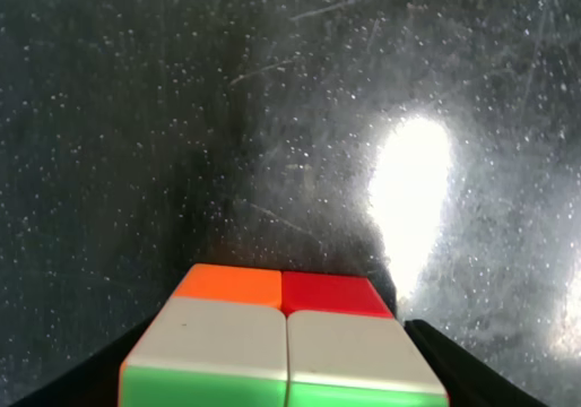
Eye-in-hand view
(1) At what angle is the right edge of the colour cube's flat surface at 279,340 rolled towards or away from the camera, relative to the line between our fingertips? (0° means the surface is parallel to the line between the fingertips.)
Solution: Away by 5 degrees.
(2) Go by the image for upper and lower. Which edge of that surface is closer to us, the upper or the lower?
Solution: Lower.
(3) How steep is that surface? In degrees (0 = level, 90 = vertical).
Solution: 84 degrees.
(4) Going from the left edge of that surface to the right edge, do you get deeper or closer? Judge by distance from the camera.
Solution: Deeper.
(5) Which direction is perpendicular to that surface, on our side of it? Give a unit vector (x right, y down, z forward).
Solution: x=0.12, y=-0.97, z=-0.20
